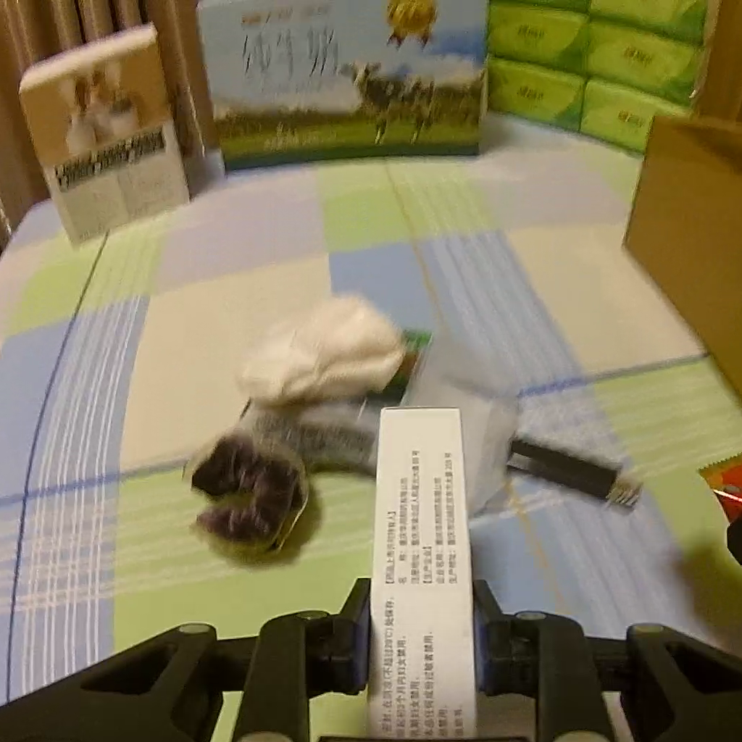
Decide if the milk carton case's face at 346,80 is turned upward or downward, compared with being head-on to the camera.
down

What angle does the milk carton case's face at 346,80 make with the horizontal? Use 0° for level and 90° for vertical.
89°

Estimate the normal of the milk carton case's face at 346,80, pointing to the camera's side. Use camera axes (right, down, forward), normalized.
[0.01, 0.71, -0.71]

